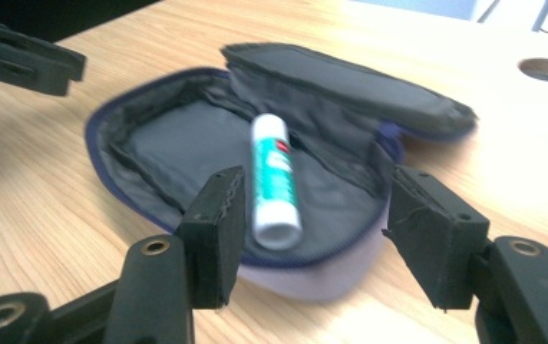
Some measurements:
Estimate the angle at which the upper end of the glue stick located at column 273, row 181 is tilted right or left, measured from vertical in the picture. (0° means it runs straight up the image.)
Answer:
Left by 4 deg.
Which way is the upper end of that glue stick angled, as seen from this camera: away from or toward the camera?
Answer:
Away.
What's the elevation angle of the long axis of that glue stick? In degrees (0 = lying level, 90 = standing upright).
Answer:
0 deg.
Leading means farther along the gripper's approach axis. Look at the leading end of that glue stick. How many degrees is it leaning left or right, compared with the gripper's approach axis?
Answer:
Left by 6 deg.
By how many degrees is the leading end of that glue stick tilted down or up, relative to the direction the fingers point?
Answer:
Up by 29 deg.
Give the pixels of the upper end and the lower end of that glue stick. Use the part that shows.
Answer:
column 268, row 113 and column 278, row 249
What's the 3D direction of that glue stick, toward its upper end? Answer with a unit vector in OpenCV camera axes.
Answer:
(-0.05, -0.73, 0.69)
